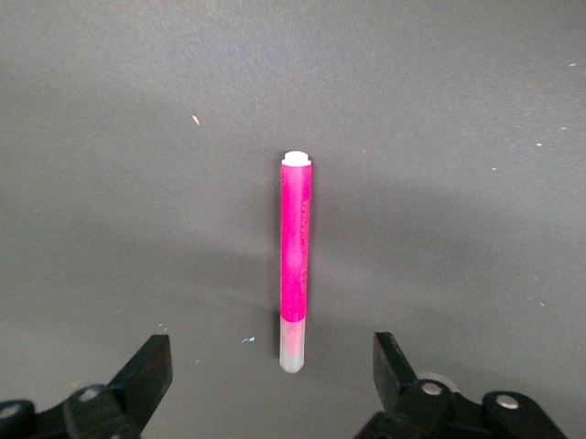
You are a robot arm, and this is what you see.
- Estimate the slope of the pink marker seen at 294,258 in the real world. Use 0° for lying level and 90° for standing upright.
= 0°
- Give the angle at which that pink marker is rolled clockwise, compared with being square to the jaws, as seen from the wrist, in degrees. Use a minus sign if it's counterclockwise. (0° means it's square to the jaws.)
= 3
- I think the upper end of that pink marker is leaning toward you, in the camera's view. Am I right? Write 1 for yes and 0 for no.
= 1
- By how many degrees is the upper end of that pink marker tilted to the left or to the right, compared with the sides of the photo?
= 2° to the right
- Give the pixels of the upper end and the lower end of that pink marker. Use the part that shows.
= 297,151 and 291,372
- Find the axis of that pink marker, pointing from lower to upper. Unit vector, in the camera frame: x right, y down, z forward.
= x=0.02, y=-0.96, z=-0.28
